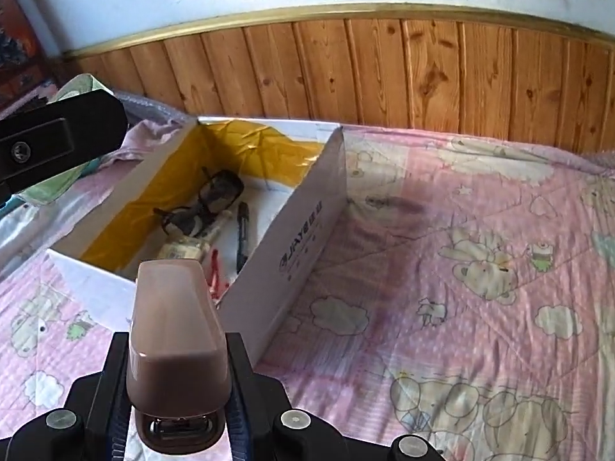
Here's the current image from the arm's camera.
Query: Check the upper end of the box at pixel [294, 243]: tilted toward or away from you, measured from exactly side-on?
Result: away from me
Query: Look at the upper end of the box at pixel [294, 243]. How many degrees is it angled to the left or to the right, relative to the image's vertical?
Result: 29° to the right
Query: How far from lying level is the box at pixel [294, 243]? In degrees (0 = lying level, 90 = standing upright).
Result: 5°
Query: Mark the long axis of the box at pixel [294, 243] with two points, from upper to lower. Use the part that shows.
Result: [351, 132] and [230, 350]
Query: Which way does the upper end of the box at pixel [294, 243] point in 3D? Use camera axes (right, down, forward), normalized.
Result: (0.37, -0.69, 0.62)
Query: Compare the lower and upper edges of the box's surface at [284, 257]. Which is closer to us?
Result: the upper edge
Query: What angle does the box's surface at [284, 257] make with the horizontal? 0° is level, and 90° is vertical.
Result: 90°
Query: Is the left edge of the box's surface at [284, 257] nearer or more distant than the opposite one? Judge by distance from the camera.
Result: nearer
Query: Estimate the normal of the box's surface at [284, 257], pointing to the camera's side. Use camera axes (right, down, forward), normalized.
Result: (0.92, 0.18, -0.35)
